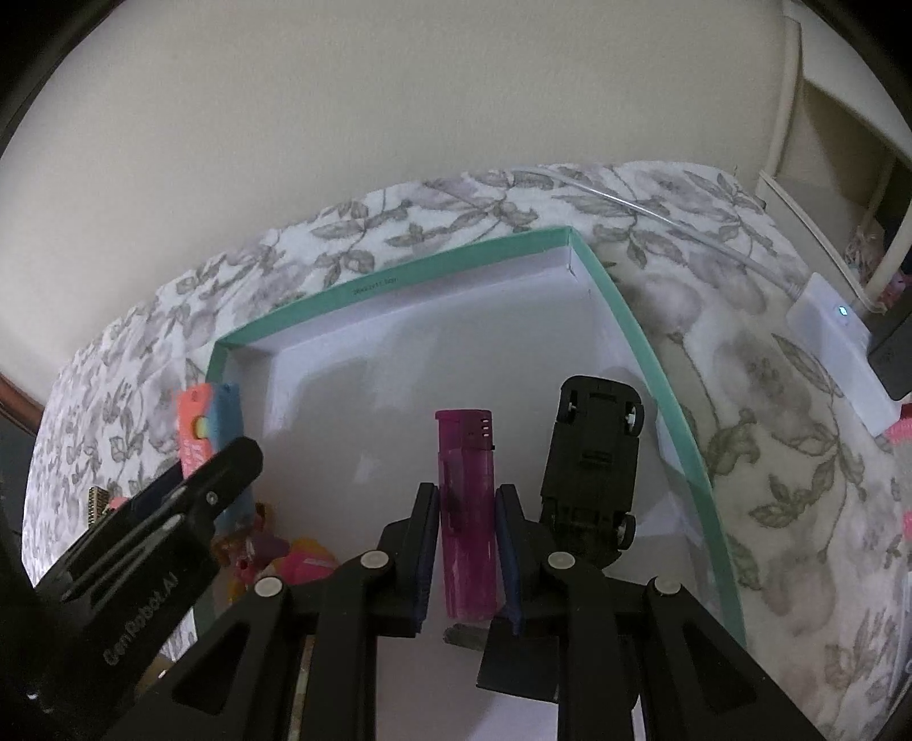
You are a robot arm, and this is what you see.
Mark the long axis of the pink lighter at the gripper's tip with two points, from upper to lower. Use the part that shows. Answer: (464, 409) and (471, 620)
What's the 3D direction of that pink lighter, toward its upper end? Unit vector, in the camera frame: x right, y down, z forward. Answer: (-0.03, -0.97, 0.24)
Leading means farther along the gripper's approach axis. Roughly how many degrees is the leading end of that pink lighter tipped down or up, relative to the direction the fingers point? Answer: 66 degrees up
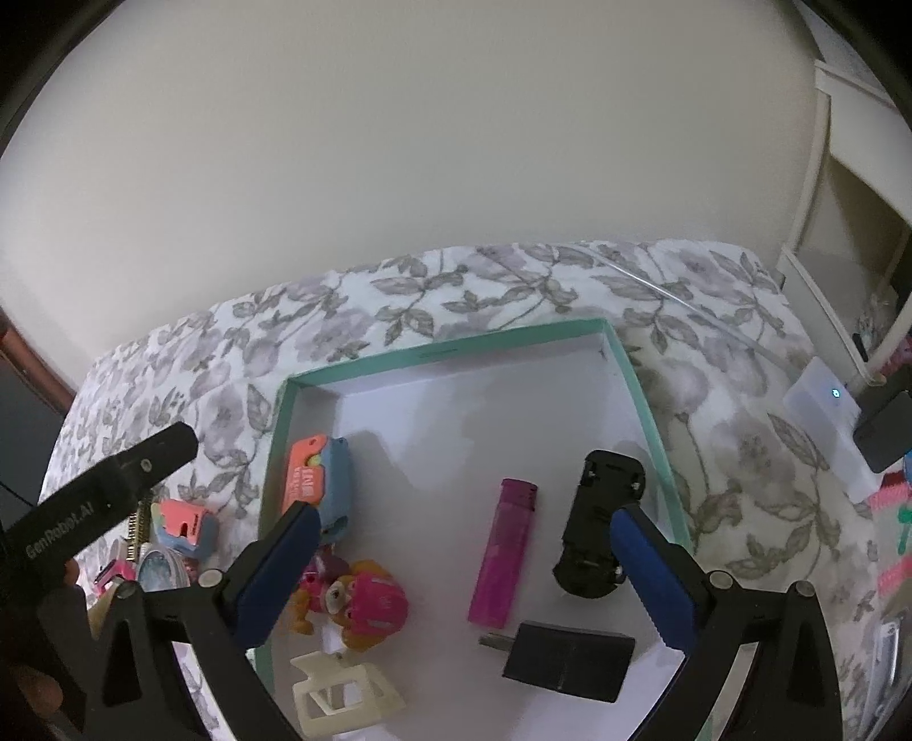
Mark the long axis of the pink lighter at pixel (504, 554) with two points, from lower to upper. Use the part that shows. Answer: (481, 626) and (525, 481)
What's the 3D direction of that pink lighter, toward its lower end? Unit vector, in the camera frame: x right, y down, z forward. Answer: (-0.31, 0.80, -0.51)
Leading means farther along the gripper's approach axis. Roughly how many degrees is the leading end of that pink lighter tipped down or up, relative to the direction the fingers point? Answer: 47 degrees up
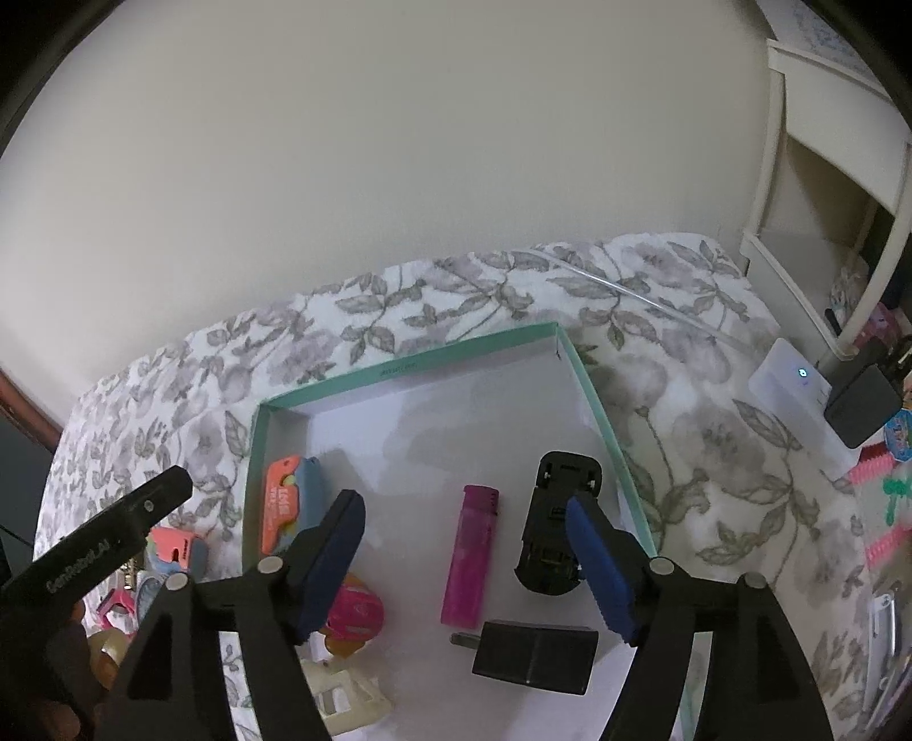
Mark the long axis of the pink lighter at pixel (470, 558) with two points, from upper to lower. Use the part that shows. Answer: (484, 485) and (456, 630)
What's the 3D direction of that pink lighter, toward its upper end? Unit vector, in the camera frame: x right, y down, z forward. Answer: (0.20, -0.81, 0.55)
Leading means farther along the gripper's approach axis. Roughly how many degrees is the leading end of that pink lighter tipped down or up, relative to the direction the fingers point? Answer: 46 degrees up
